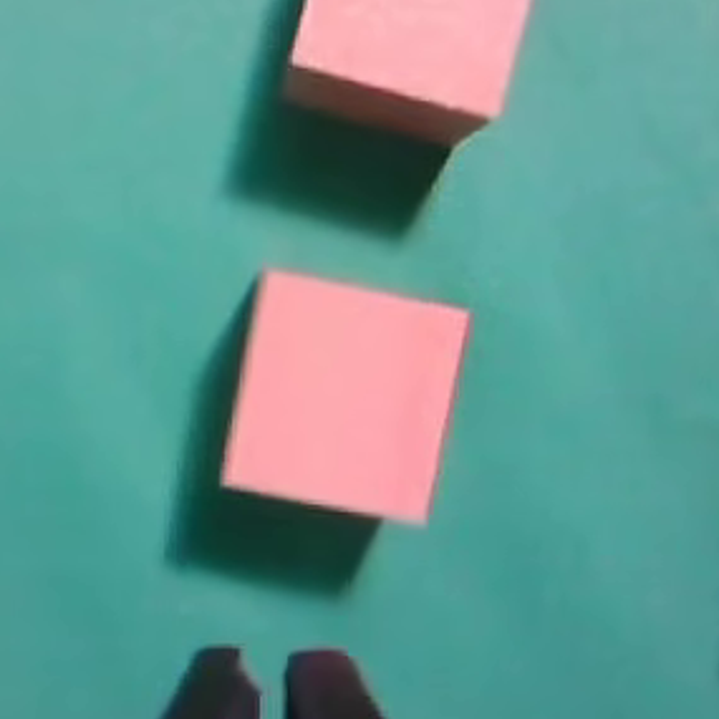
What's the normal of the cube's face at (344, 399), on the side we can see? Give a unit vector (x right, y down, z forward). x=0.10, y=0.07, z=-0.99
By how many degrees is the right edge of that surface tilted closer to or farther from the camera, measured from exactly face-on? Farther by 5 deg.
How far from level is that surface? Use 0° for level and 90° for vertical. 2 deg.
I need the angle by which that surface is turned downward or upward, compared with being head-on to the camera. Down by 6 deg.
